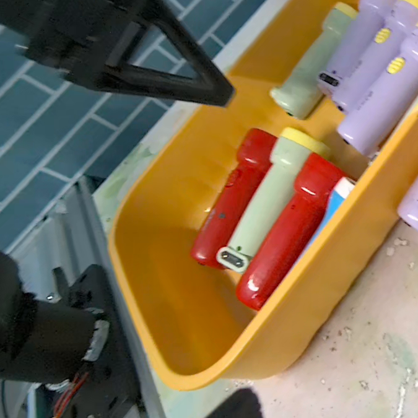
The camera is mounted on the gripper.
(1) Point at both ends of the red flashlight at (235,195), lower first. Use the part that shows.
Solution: (200,263) and (267,132)
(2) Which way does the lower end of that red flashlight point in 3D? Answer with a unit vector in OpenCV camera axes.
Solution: [-0.43, 0.90, 0.07]
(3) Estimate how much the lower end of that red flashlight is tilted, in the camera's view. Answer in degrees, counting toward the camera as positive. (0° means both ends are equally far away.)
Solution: -1
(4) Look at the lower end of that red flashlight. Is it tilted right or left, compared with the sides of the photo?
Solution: Left
